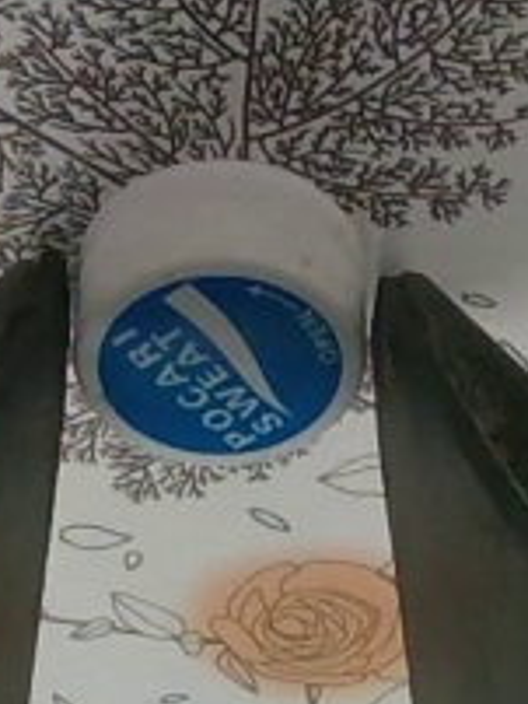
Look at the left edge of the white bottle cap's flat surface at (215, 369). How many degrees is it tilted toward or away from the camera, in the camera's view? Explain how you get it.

Normal (right, down, forward): x=0.01, y=0.68, z=-0.74
Result: 2° away from the camera.

